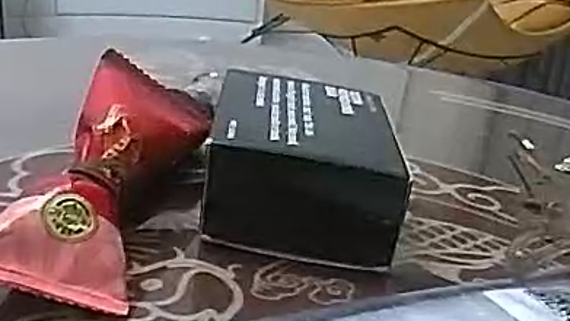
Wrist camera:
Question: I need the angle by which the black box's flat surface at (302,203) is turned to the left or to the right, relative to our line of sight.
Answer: 0 degrees

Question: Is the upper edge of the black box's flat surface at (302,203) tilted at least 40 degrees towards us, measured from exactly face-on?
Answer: no

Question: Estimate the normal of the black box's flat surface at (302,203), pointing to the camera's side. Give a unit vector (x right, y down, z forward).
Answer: [-0.02, 0.29, -0.96]

